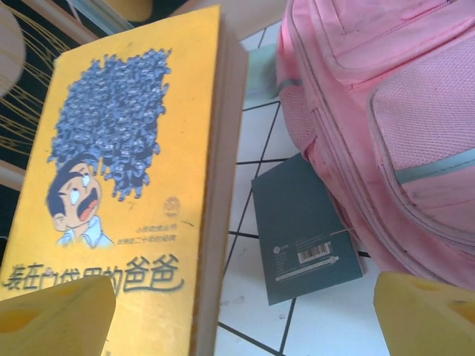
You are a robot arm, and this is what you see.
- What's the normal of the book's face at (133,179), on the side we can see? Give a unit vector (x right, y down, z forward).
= (-0.41, -0.20, -0.89)
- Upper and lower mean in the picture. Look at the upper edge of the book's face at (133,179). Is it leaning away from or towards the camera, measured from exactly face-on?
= away
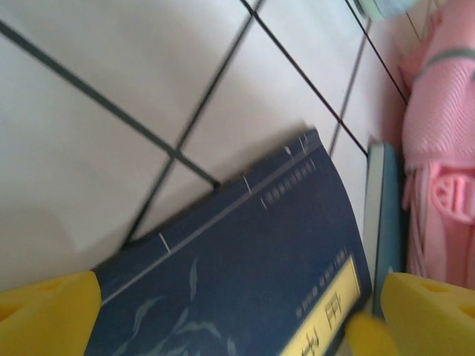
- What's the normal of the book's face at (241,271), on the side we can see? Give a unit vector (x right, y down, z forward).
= (0.62, -0.13, -0.77)
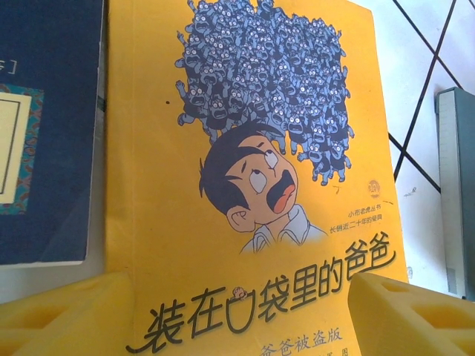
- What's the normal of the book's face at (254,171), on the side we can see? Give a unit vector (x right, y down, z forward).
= (0.43, -0.13, -0.89)
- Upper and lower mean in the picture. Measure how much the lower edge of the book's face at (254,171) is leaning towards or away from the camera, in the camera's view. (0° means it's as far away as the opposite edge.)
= towards by 10 degrees
